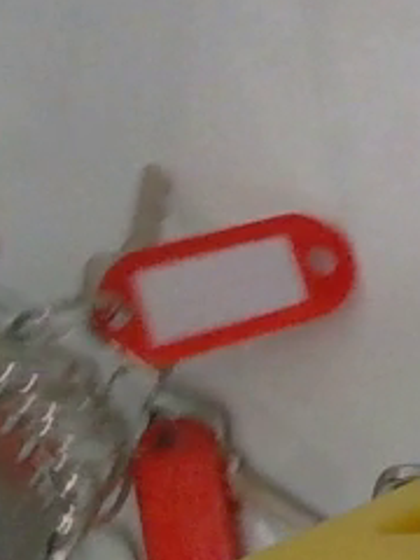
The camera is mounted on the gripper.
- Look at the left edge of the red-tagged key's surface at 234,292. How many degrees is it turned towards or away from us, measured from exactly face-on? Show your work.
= Normal (right, down, forward): [0.09, -0.27, -0.96]
Result: 7° towards us
